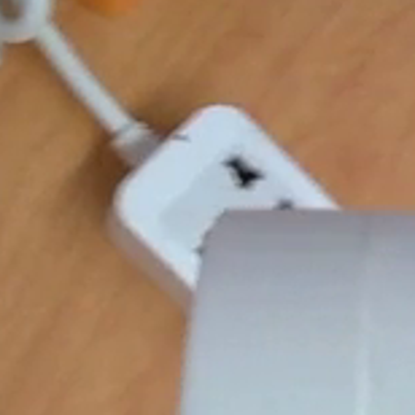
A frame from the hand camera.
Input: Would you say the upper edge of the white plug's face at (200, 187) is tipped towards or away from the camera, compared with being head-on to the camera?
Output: away
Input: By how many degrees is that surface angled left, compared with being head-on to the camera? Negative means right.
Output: -9
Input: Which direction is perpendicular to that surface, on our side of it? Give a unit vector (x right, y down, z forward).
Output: [0.16, -0.18, -0.97]
